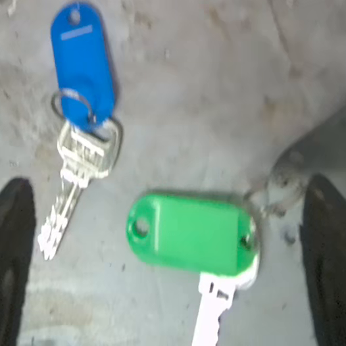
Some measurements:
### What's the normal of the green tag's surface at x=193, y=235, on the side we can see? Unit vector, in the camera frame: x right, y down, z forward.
x=-0.20, y=0.19, z=-0.96

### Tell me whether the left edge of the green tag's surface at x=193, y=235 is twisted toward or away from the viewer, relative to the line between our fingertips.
away

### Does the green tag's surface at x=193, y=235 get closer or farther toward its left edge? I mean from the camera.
farther

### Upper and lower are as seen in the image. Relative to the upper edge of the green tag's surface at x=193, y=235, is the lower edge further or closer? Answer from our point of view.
further

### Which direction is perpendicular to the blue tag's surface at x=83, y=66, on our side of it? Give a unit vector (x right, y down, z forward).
x=-0.16, y=0.14, z=-0.98

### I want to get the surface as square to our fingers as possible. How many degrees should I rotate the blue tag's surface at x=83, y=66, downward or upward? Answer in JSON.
{"turn": "down", "degrees": 44}

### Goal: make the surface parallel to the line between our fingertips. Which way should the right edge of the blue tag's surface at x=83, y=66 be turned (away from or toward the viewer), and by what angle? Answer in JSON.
{"turn": "away", "degrees": 10}

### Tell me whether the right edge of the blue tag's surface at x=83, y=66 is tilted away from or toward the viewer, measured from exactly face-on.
toward

